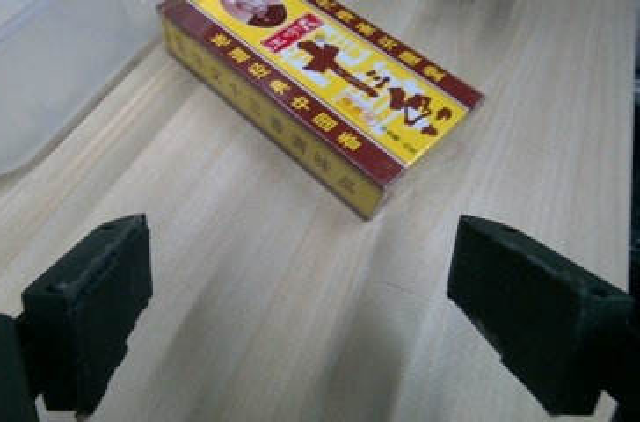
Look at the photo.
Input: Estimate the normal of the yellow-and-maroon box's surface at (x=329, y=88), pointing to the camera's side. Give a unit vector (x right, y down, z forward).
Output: (0.14, -0.42, -0.90)
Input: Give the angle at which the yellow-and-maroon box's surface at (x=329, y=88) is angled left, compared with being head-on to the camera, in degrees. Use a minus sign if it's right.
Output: -11
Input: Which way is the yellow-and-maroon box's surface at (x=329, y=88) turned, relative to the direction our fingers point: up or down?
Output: up
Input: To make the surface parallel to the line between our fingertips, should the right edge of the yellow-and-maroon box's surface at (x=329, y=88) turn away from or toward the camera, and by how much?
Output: turn it 1 degree toward the camera
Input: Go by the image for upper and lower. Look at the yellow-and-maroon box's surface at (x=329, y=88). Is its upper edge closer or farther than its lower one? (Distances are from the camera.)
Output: farther
